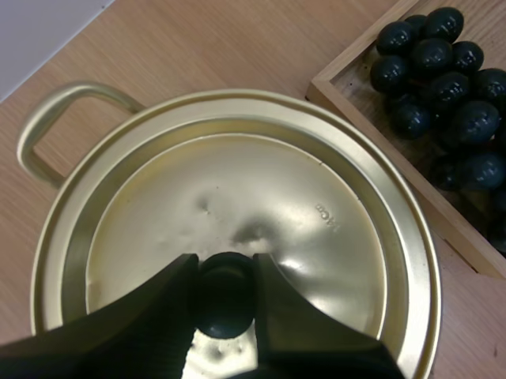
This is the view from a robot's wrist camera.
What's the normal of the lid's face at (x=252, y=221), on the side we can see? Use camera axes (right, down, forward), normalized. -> (-0.08, -0.07, -0.99)
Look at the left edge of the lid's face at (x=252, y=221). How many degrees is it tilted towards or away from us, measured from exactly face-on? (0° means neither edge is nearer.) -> 5 deg away
